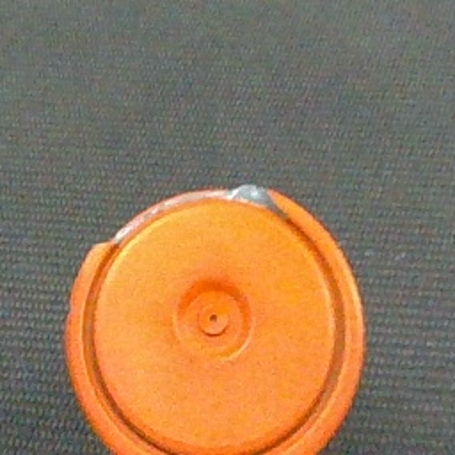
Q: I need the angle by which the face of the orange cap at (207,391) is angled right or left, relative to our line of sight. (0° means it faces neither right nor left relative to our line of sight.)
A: 0 degrees
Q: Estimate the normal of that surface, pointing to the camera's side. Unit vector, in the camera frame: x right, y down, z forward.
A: [0.02, -0.32, -0.95]
